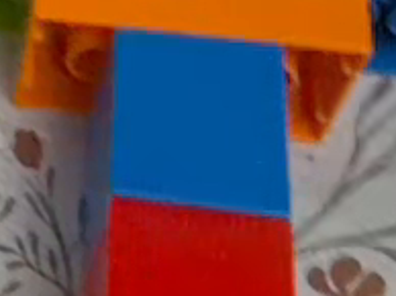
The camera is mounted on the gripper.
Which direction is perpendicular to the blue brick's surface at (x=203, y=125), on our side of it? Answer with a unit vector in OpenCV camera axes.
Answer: (0.22, -0.53, -0.82)
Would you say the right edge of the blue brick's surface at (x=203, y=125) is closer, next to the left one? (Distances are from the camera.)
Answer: nope
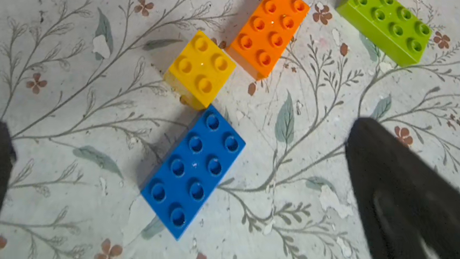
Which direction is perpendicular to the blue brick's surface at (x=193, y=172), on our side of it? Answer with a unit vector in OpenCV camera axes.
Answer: (0.19, -0.03, -0.98)
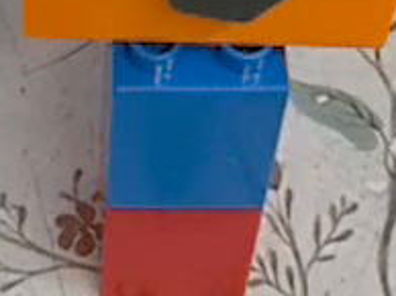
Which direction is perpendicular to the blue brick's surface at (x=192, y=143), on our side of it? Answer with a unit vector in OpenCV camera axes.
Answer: (0.05, 0.83, -0.56)
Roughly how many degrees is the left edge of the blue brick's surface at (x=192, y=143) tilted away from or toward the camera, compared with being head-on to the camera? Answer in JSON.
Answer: {"direction": "toward", "degrees": 5}
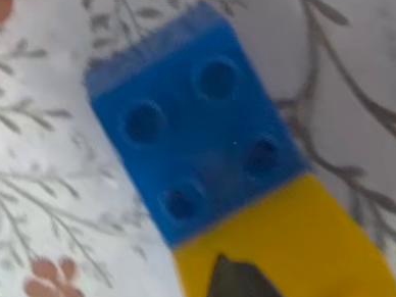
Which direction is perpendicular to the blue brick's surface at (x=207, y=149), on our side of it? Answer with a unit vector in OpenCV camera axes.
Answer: (0.19, 0.36, -0.91)
